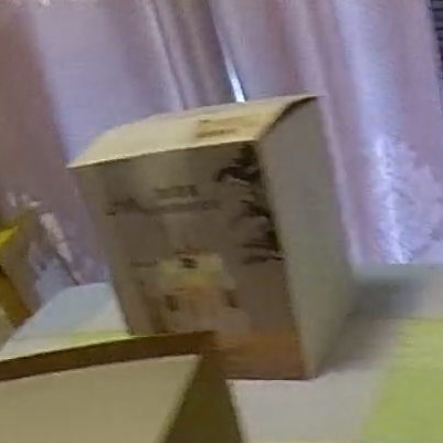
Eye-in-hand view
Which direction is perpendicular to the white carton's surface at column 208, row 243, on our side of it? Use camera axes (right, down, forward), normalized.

x=-0.36, y=0.36, z=-0.86

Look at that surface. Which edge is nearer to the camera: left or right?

The right edge

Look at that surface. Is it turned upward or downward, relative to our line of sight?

Down

